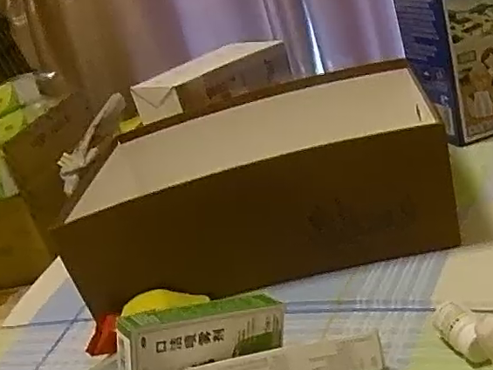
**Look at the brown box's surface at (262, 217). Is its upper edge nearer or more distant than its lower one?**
nearer

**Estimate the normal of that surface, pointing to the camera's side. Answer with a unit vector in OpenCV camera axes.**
x=-0.08, y=0.40, z=-0.92

